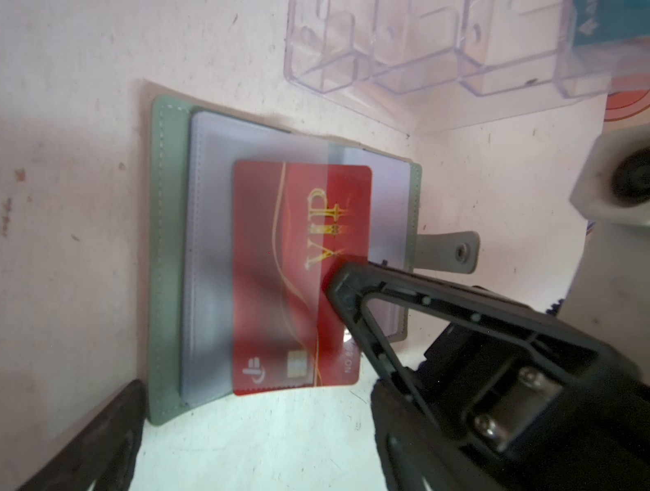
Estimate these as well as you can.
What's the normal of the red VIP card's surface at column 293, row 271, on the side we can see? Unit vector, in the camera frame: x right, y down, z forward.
[0.44, 0.14, -0.89]

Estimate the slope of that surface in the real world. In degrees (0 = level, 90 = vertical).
19°.

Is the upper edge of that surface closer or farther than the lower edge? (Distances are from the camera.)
Closer.

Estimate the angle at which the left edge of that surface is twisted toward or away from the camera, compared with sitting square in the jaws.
Toward by 12°.

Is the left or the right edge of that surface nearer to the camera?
Left.

